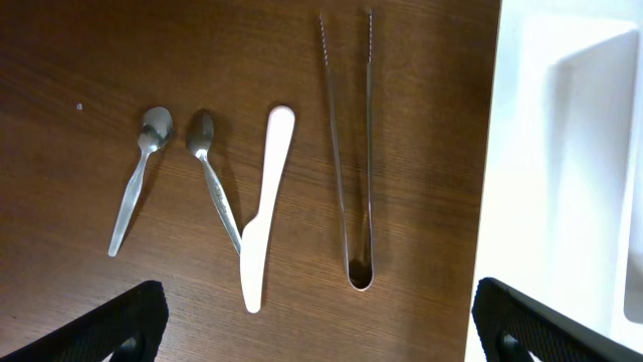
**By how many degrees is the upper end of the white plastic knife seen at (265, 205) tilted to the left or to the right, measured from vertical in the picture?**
right by 12 degrees

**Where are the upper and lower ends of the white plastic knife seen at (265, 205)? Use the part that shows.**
(286, 106) and (243, 311)

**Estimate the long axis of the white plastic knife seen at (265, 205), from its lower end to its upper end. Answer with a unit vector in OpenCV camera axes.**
(0.21, -0.98, 0.01)

